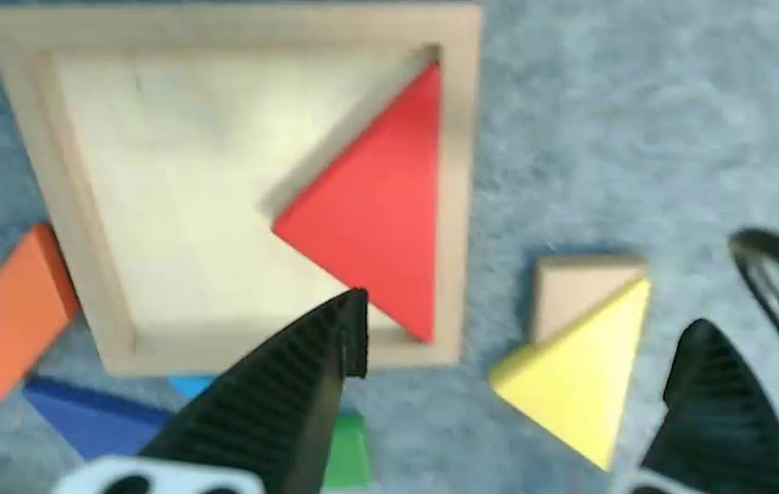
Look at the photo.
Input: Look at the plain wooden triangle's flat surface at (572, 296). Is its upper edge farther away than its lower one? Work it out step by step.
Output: Normal (right, down, forward): (-0.02, 0.56, -0.83)
Result: Nope.
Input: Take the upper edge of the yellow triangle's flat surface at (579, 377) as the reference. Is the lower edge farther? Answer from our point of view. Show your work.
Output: Normal (right, down, forward): (-0.02, 0.53, -0.85)
Result: Yep.
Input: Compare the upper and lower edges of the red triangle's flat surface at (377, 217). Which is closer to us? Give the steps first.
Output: Normal (right, down, forward): (0.03, 0.54, -0.84)
Result: Upper.
